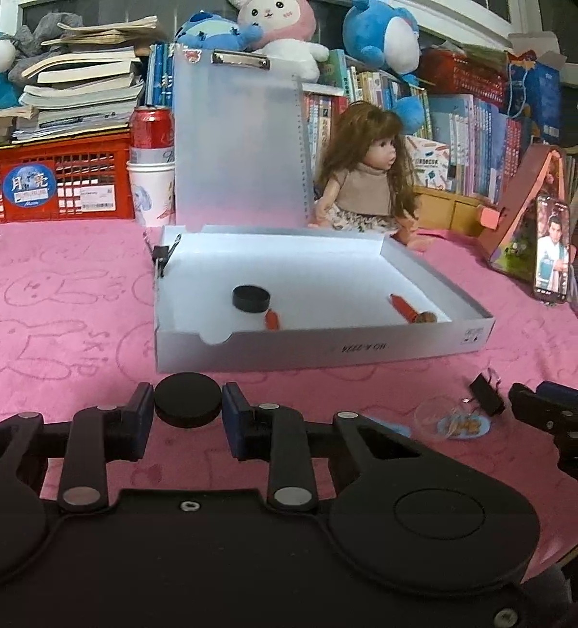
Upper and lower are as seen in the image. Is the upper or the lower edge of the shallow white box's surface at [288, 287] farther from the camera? the upper edge
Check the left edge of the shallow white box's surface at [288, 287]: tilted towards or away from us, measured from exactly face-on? towards us
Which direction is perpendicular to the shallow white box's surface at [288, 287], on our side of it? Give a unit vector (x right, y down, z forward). [0.16, -0.85, -0.51]
